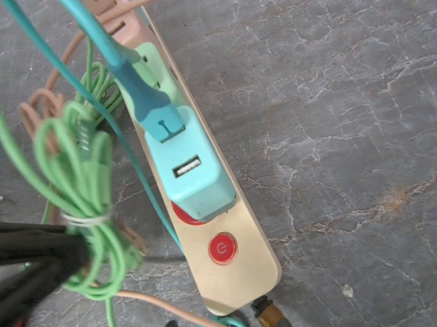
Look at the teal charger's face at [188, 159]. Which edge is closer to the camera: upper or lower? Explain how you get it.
Normal (right, down, forward): [-0.23, -0.35, -0.91]
Result: The lower edge.
